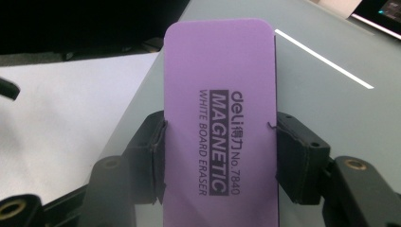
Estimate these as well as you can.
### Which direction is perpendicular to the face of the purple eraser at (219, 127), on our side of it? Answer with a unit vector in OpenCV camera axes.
[-0.10, -0.02, -0.99]

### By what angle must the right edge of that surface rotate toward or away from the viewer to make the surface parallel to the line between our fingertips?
turn it away from the viewer by 6 deg

